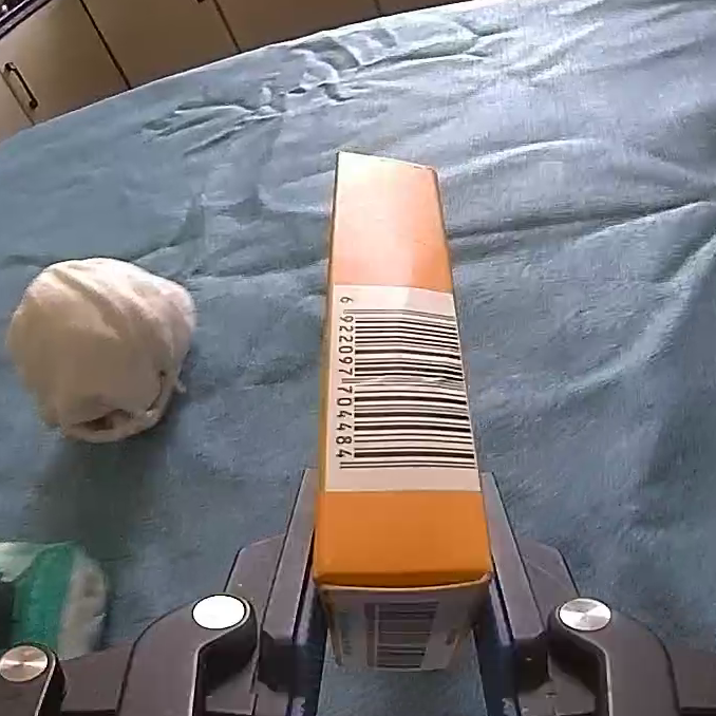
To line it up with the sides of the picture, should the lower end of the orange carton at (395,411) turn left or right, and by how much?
Turn it 2 degrees left.
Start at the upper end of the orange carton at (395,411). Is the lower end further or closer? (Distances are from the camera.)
Closer.
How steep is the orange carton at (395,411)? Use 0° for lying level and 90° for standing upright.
1 degree.
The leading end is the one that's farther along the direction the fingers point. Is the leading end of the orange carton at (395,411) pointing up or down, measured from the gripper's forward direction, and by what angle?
32 degrees up.
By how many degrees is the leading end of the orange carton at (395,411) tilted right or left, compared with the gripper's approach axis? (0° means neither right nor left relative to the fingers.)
2 degrees left.
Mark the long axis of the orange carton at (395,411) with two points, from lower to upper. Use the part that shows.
(404,669) and (385,151)
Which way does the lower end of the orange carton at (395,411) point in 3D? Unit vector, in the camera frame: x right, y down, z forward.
[-0.01, 0.77, -0.64]
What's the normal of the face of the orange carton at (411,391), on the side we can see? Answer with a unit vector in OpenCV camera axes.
[0.06, -0.65, -0.75]
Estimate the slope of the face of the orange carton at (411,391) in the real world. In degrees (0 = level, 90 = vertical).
22 degrees.
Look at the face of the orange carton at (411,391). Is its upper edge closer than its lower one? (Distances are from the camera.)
No.
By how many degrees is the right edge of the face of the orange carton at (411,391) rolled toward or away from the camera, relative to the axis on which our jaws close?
5 degrees away.
